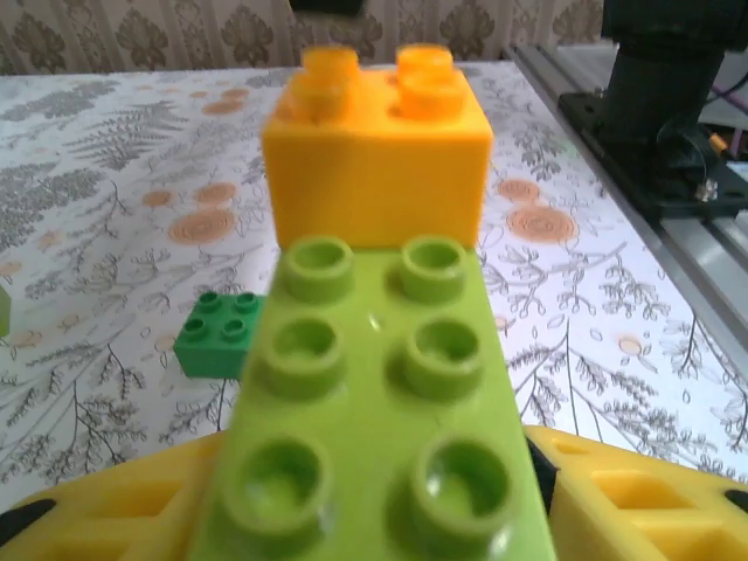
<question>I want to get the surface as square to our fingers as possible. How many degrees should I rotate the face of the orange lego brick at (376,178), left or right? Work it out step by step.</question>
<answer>Normal (right, down, forward): (-0.04, 0.65, -0.76)
Fingers: (0.01, -0.43, 0.90)
Result: turn it 2° right</answer>
